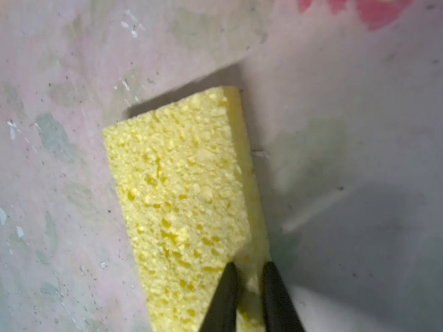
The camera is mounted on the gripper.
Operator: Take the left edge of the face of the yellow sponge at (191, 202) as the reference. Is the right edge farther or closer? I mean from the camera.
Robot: Closer.
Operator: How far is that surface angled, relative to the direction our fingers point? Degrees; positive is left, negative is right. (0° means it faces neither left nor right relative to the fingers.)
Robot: 24
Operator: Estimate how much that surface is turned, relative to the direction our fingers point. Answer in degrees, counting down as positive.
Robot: -19
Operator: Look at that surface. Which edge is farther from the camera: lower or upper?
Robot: The lower edge.
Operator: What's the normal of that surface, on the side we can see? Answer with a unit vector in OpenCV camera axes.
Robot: x=-0.49, y=0.18, z=-0.85
